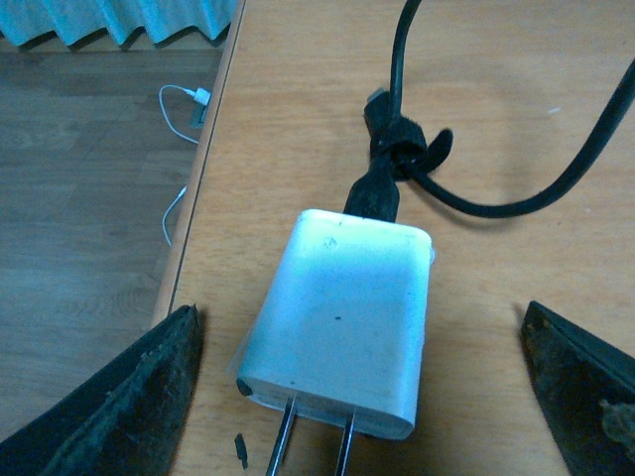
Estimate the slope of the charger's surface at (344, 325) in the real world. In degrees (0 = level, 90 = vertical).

1°

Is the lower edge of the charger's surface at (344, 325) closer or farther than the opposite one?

Closer

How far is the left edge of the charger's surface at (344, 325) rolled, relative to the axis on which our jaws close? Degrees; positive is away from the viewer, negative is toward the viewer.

3

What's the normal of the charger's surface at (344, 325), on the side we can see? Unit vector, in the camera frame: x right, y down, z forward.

x=-0.03, y=-0.61, z=-0.79

